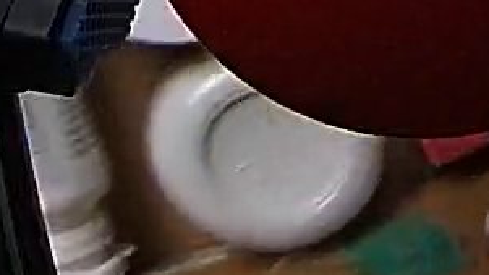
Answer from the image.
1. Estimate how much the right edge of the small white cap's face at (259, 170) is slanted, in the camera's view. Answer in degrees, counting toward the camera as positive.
-3
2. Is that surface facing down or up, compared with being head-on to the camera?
down
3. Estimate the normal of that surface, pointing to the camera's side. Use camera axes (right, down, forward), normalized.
[0.04, 0.22, -0.98]
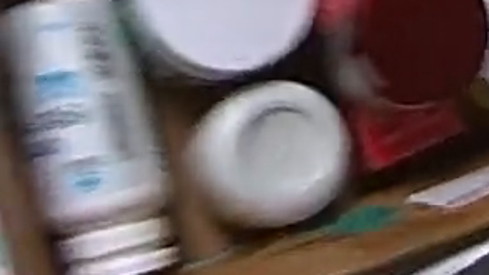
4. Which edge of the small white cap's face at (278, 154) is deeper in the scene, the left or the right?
right
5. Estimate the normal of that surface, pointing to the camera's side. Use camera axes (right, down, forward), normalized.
[0.23, -0.09, -0.97]
